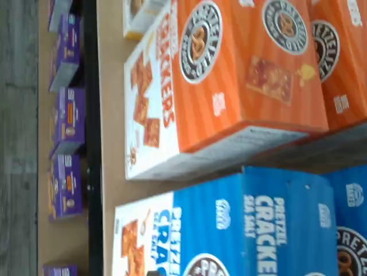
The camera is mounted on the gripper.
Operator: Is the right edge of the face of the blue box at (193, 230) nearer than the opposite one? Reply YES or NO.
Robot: YES
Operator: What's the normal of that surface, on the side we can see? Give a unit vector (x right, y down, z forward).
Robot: (-0.87, -0.17, -0.47)
